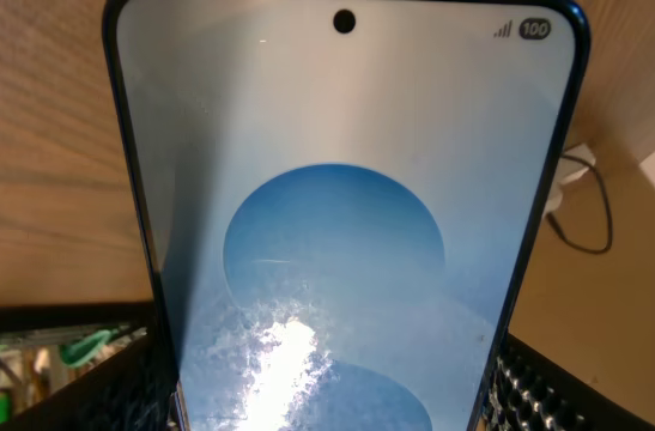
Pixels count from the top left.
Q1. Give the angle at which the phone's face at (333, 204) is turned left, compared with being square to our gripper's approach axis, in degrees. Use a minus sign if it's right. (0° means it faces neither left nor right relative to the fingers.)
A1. 2

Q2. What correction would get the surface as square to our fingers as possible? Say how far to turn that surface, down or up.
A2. turn it down by 4°

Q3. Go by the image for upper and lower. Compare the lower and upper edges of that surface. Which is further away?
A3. the lower edge

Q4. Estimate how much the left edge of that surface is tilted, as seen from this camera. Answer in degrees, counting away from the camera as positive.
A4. 2

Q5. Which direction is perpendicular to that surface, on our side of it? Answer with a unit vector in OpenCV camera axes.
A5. x=-0.04, y=0.38, z=-0.92

